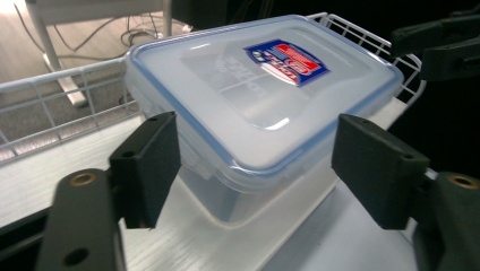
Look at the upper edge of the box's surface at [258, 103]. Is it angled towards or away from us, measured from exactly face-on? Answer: Away
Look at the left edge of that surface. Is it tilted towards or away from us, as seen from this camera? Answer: Towards
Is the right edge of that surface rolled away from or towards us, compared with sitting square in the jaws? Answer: Away
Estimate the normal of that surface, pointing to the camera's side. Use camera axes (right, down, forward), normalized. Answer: (0.21, -0.65, -0.73)
